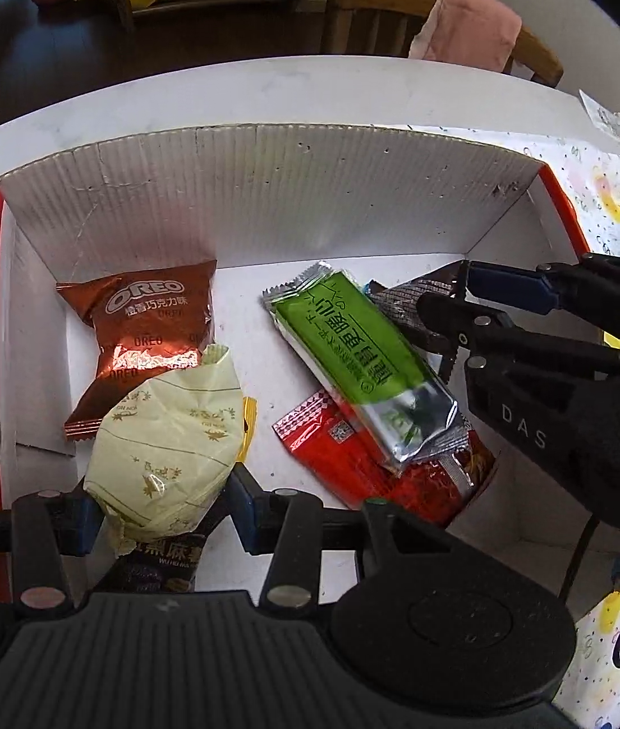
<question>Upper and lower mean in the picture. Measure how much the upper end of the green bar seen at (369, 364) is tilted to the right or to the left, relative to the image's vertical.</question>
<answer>38 degrees to the left.</answer>
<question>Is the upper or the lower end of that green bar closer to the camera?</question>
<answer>The lower end.</answer>
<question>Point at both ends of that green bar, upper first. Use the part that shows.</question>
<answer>(287, 267) and (443, 466)</answer>
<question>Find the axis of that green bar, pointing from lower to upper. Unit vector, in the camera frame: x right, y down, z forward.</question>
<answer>(-0.56, -0.74, 0.37)</answer>
